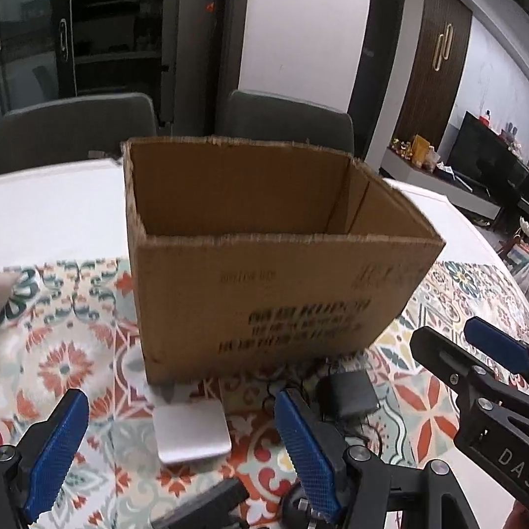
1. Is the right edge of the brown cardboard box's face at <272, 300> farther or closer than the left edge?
farther
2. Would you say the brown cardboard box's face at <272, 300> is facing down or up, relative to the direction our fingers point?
down
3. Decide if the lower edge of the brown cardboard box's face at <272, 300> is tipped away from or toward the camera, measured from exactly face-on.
away from the camera
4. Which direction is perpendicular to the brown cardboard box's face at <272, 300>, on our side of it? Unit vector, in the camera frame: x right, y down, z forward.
(0.32, 0.68, -0.66)
